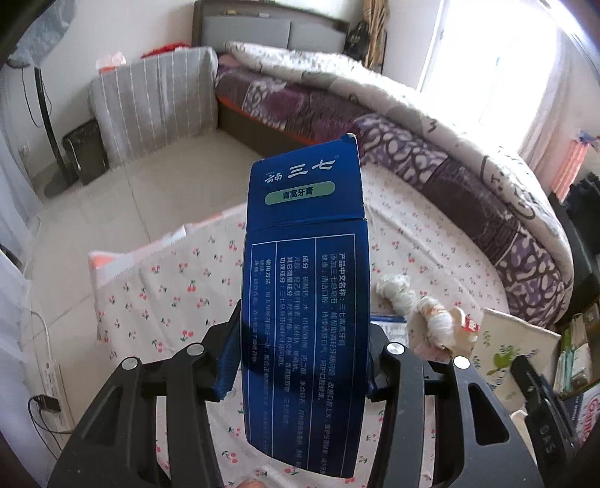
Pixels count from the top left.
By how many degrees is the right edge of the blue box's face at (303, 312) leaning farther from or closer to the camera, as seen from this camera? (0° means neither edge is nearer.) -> 22 degrees closer
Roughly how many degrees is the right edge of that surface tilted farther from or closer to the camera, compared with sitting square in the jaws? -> 25 degrees closer
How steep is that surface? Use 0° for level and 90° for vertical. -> 39 degrees
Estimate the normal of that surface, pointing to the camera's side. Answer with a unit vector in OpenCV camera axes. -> (-0.39, -0.23, -0.89)
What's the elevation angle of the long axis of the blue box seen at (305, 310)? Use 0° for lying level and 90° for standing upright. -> 24 degrees
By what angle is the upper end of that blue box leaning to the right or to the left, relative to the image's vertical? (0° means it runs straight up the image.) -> 1 degree left
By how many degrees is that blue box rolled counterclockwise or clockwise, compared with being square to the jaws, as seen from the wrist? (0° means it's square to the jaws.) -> 1 degree CCW
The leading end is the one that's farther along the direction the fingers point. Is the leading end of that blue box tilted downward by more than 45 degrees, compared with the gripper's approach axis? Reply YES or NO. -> NO
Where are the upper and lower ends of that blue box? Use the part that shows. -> (300, 136) and (307, 480)
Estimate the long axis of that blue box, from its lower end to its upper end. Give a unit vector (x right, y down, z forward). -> (-0.02, -0.96, 0.26)
